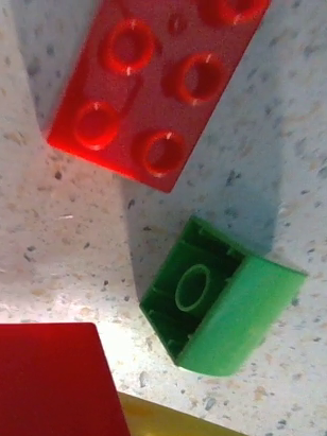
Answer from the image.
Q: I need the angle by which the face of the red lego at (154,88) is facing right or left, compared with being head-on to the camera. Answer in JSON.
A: {"direction": "right", "degrees": 16}
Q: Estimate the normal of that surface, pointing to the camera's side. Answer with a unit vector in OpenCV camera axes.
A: (0.30, 0.28, -0.91)
